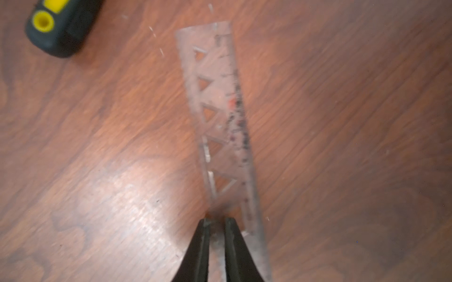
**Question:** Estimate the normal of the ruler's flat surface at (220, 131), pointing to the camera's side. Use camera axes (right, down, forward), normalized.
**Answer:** [0.11, 0.12, -0.99]

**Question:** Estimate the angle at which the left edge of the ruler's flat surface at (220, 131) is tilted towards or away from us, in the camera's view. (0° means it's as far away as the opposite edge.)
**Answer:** towards us by 4°

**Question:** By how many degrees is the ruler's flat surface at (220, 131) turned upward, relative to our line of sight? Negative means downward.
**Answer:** -4

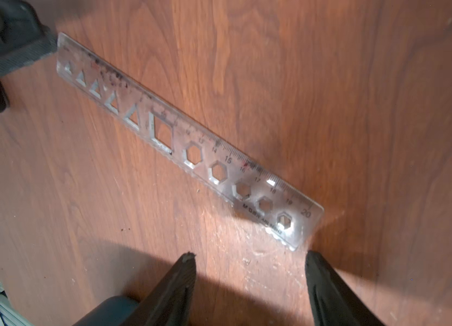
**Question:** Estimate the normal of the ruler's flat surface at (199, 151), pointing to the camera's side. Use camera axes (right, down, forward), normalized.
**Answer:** [-0.48, 0.25, -0.84]

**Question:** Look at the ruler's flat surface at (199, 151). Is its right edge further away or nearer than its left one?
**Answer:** nearer

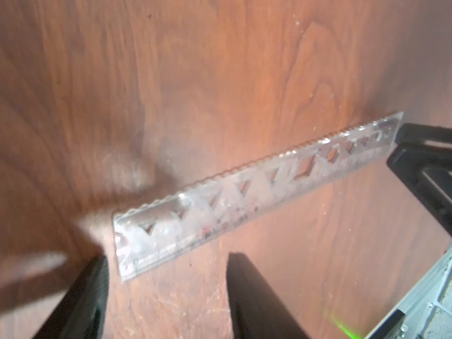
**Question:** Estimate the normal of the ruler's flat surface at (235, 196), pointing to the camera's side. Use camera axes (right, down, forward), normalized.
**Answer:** [0.62, 0.45, -0.65]

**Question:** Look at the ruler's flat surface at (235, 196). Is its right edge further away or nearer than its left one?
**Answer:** further away

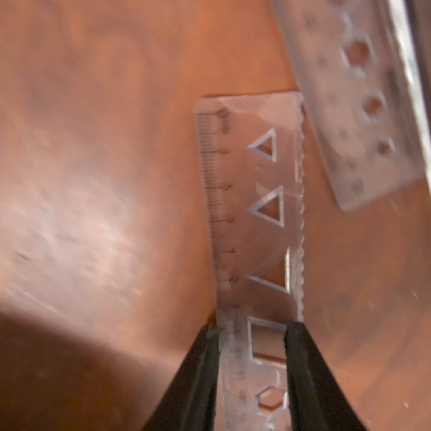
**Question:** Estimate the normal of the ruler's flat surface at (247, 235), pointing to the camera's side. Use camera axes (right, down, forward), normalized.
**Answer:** [-0.01, 0.33, -0.94]

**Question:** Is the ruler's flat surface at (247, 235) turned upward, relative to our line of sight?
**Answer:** no

